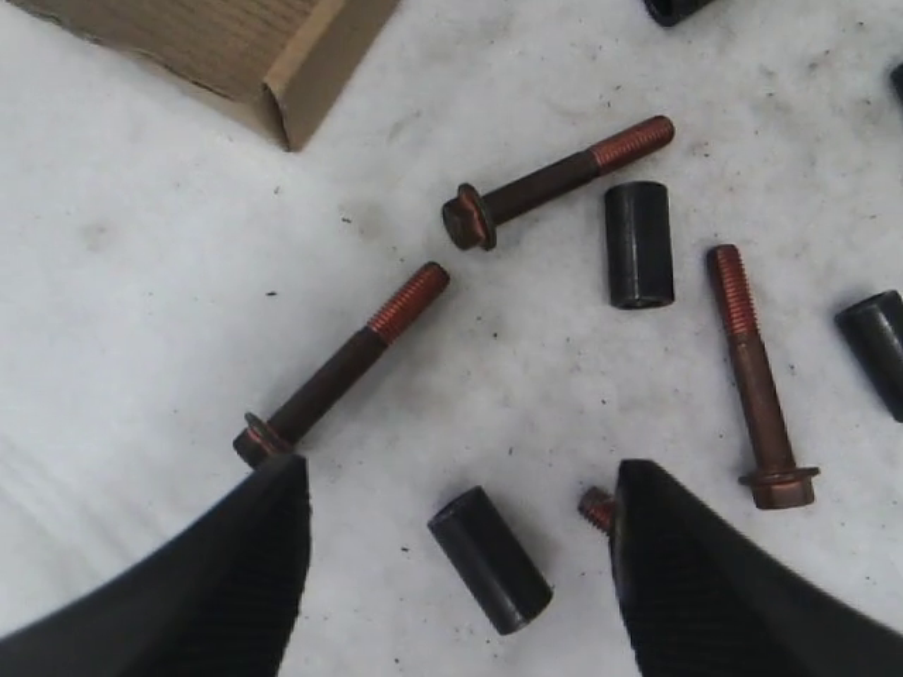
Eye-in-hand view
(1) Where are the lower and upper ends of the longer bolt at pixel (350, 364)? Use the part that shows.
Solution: (251, 466) and (442, 268)
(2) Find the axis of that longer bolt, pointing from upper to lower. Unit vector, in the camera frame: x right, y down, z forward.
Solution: (-0.67, 0.72, -0.16)
